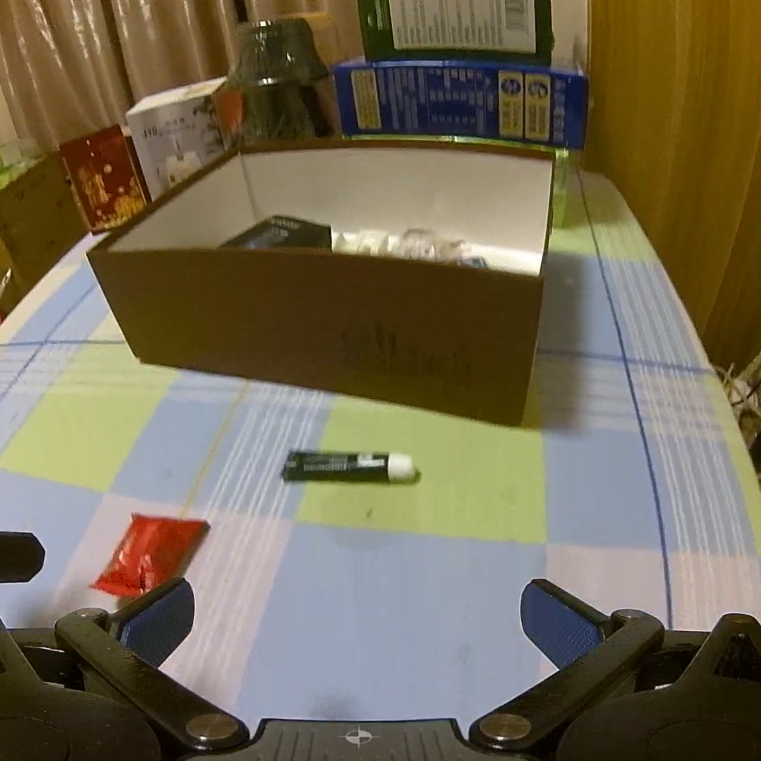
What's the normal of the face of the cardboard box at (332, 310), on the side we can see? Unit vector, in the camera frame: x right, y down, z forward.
[-0.32, 0.67, -0.67]
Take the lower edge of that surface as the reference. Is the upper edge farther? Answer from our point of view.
No
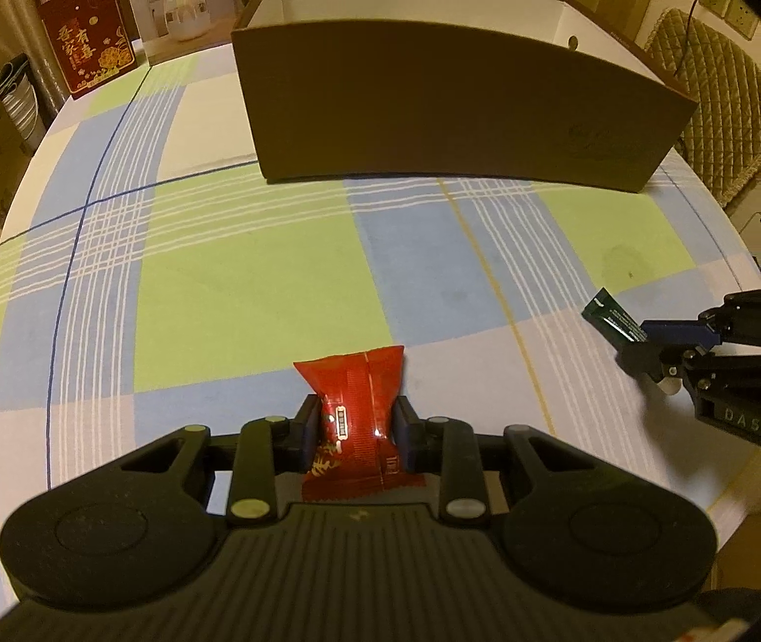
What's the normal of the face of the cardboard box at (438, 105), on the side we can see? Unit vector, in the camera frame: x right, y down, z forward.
[0.09, 0.91, -0.40]
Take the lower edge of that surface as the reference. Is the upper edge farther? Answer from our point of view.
No
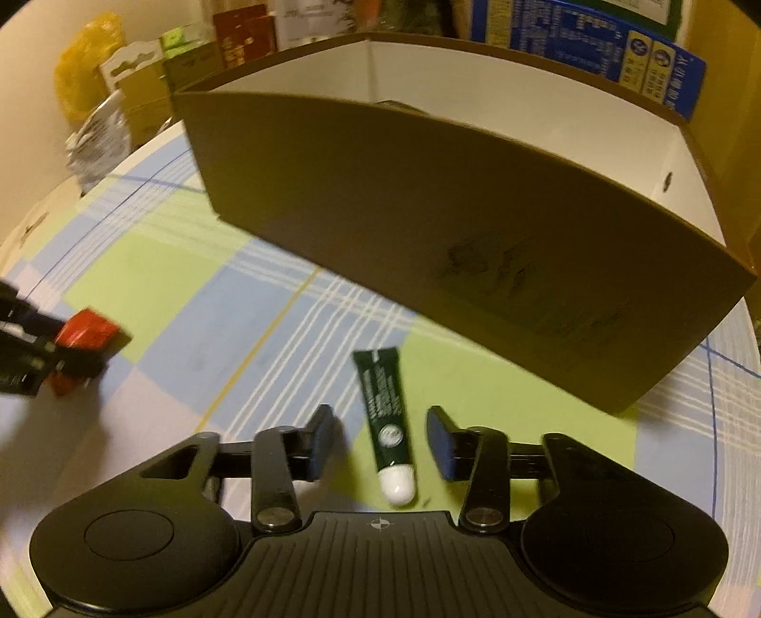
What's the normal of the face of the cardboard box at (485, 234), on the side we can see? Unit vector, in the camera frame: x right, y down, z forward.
[-0.55, 0.67, -0.50]
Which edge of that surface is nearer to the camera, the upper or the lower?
The upper edge
